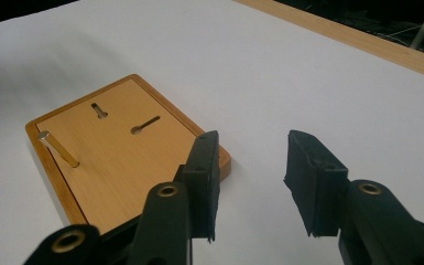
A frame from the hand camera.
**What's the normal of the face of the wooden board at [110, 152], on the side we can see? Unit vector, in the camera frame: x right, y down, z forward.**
x=-0.10, y=-0.65, z=-0.75

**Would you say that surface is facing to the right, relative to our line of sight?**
no

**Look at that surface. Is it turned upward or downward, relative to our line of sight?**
upward

